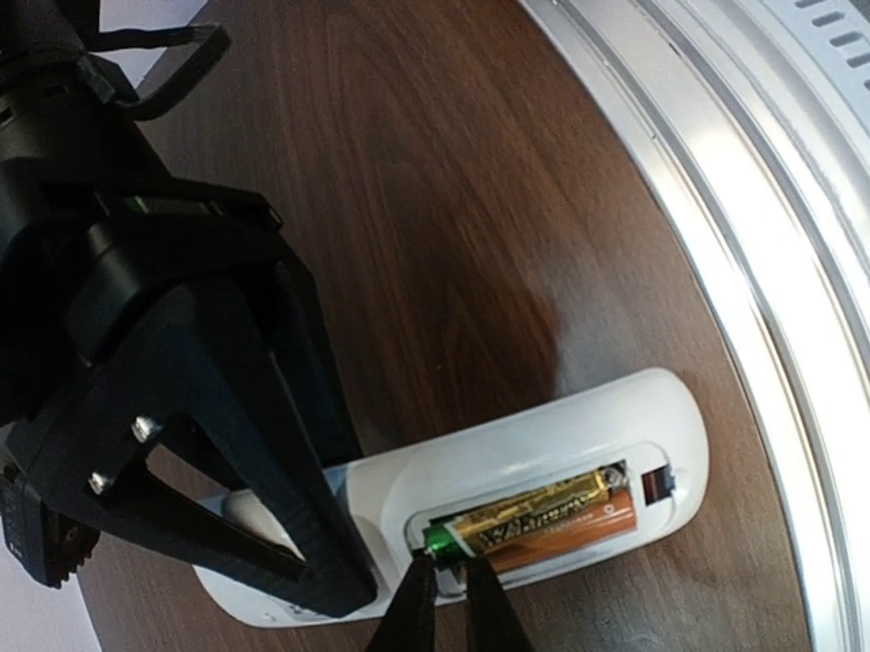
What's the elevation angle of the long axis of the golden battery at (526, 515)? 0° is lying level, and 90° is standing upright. 24°
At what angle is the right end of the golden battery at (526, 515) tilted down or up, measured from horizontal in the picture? 22° up
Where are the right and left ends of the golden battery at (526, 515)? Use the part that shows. (623, 472) and (427, 552)
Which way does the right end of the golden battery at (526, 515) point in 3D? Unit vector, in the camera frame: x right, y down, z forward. [0.93, -0.37, -0.01]
